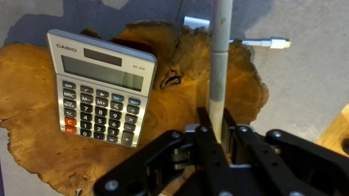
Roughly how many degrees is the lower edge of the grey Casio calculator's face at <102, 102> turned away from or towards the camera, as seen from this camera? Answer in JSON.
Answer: {"direction": "away", "degrees": 37}
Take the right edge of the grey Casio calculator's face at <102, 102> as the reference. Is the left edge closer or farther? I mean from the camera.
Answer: Farther.
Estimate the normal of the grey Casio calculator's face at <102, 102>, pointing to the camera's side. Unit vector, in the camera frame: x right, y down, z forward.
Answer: x=-0.08, y=0.55, z=-0.83
